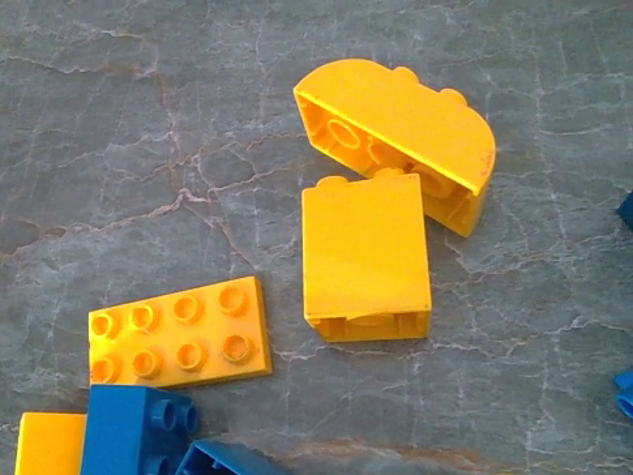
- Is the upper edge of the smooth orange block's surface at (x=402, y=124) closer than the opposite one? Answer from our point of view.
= No.
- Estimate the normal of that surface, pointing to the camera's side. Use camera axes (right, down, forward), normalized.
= (-0.18, -0.40, -0.90)
